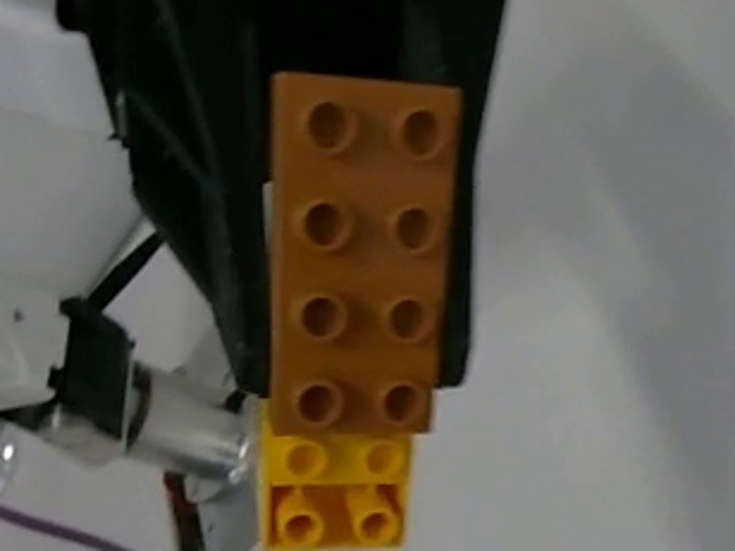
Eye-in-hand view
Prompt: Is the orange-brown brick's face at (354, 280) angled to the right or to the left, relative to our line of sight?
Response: right

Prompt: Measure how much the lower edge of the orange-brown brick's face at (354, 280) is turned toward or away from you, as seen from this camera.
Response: 13 deg away

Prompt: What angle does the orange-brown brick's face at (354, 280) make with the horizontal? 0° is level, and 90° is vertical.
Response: 71 deg

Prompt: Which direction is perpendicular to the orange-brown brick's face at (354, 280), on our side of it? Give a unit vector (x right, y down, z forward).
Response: (0.17, 0.21, -0.96)

